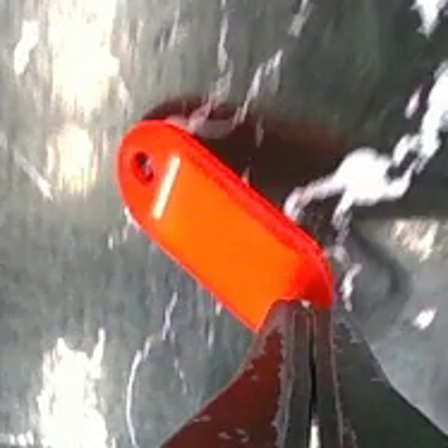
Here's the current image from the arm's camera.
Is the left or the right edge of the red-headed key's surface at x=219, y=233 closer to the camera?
the right edge
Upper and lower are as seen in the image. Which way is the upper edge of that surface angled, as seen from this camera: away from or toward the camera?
toward the camera
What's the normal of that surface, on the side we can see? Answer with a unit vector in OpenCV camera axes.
x=-0.67, y=0.24, z=-0.71
